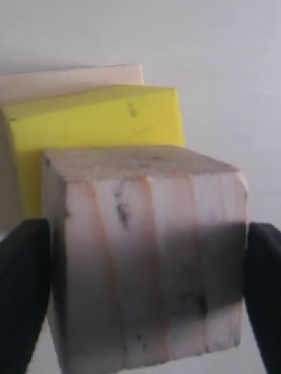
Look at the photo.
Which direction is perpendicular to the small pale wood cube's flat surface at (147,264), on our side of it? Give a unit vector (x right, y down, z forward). x=0.29, y=0.19, z=-0.94
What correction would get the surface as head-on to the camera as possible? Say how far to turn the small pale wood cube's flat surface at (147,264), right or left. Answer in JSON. {"turn": "left", "degrees": 19}
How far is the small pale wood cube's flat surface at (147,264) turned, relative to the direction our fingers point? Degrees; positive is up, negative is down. 16
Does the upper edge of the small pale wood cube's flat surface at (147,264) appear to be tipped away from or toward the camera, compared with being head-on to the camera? toward
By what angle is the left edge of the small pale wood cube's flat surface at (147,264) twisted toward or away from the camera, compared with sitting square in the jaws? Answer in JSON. {"direction": "toward", "degrees": 18}
